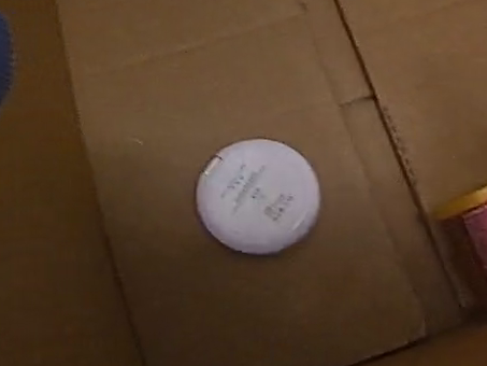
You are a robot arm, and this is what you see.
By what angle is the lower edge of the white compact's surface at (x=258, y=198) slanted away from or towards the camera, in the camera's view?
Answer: towards by 6°
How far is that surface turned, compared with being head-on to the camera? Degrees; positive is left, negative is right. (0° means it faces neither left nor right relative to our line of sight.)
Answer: -2
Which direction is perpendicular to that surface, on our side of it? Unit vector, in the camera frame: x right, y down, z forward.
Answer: (0.01, -0.13, -0.99)
